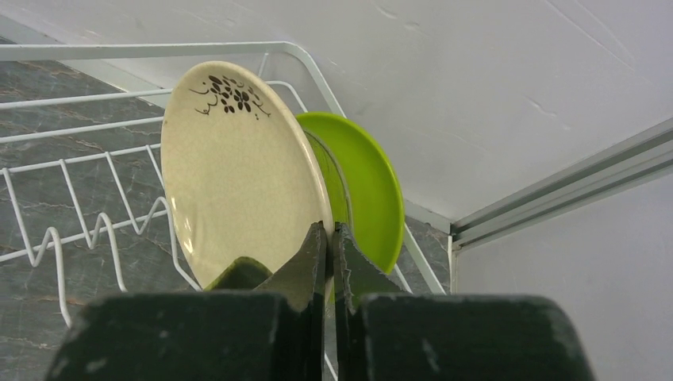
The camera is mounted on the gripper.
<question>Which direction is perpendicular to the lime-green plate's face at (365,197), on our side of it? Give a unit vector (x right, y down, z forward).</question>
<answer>x=-0.32, y=-0.01, z=-0.95</answer>
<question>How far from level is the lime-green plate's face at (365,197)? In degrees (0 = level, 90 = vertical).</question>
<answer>52°</answer>
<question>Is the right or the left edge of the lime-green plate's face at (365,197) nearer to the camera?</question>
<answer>Right</answer>
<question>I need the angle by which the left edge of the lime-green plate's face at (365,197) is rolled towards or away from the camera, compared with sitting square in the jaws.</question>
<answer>19° away</answer>
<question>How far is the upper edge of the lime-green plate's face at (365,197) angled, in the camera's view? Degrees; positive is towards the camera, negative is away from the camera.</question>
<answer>1</answer>
